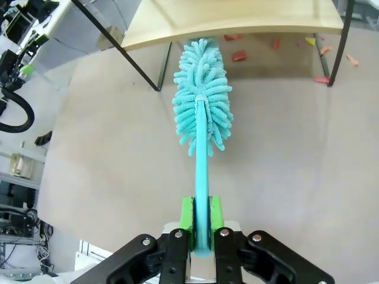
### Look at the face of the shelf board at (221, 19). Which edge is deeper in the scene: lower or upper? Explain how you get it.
Normal (right, down, forward): x=-0.33, y=-0.34, z=-0.88
Result: Upper

